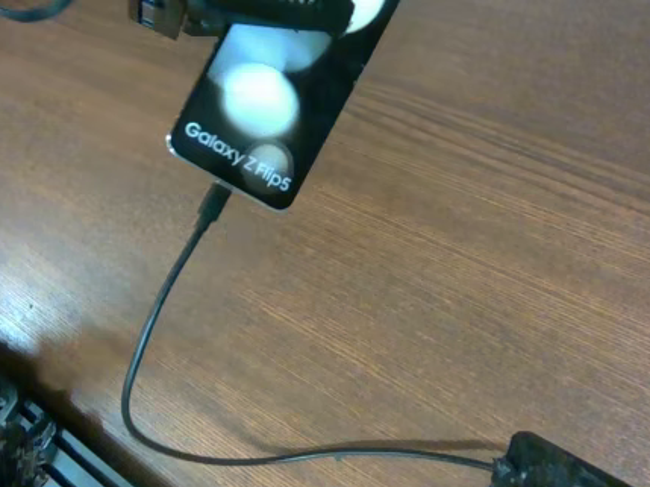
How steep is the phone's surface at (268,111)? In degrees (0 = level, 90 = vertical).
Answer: 26°
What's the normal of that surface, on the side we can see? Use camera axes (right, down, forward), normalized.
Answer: (0.11, -0.06, -0.99)
